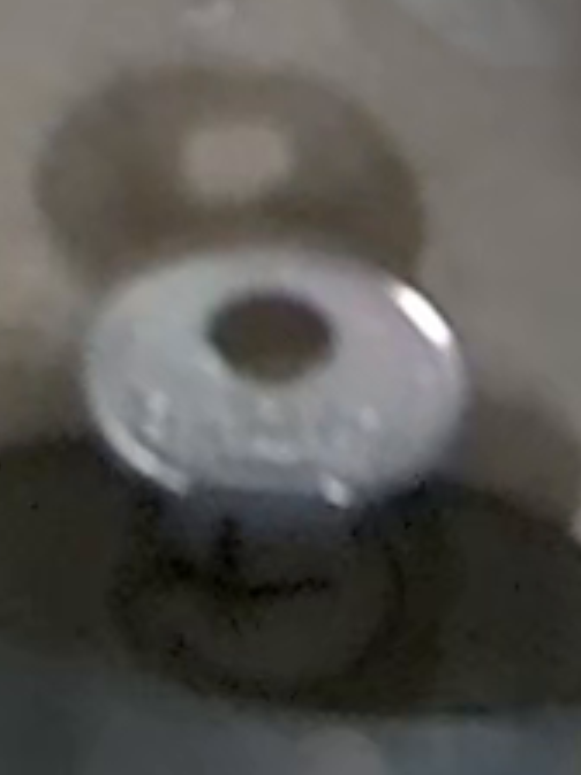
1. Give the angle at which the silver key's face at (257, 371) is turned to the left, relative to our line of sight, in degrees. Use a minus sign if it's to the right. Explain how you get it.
Normal (right, down, forward): [0.05, 0.68, -0.73]
Result: -3
